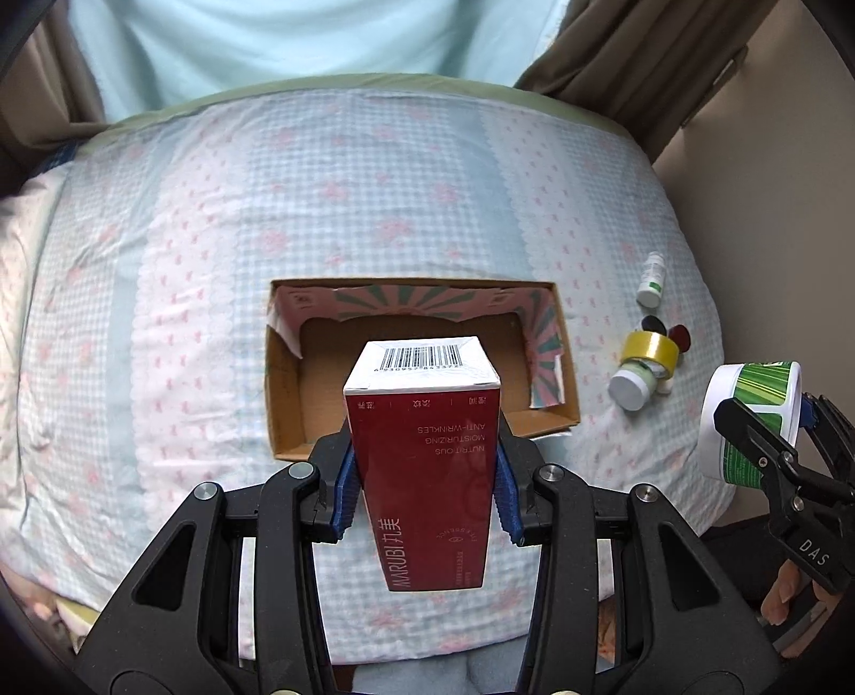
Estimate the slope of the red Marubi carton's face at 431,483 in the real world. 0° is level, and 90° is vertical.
33 degrees
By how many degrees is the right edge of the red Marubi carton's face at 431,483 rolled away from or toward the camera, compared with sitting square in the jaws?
toward the camera by 1 degree
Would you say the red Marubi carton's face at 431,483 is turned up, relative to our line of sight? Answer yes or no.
no
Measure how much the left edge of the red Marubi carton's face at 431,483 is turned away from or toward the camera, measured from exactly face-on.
0 degrees
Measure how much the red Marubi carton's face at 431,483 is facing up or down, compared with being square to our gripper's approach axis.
0 degrees
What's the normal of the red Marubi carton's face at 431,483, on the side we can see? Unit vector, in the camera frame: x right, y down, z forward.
[-0.01, 0.33, -0.94]
